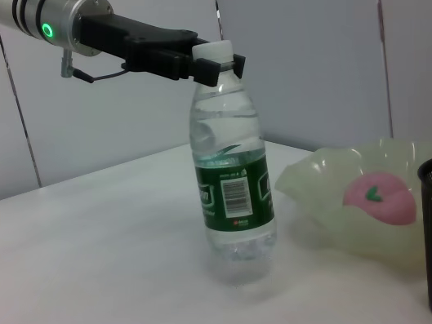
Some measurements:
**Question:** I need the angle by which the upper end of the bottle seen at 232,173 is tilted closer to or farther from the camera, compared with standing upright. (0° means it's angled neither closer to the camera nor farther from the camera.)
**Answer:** 7° farther

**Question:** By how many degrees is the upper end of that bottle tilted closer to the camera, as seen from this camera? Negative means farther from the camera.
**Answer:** 12

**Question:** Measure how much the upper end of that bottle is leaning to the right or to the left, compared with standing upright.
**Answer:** 0°

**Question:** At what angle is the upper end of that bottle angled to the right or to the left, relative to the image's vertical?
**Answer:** 9° left

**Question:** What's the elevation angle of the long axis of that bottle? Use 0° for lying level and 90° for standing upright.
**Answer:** 83°

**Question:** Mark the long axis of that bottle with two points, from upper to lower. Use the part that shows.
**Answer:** 216,72 and 250,280

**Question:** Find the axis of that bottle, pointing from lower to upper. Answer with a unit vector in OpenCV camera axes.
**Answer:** (-0.16, -0.97, -0.17)

